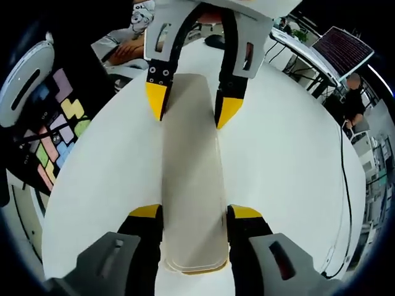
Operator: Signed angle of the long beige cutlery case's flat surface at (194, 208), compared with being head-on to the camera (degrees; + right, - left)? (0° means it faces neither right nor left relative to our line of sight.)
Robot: 2
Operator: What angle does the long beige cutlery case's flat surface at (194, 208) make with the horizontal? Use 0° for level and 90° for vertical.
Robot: 6 degrees.
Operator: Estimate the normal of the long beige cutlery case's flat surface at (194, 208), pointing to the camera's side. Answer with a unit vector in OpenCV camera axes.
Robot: (0.07, -0.48, -0.87)
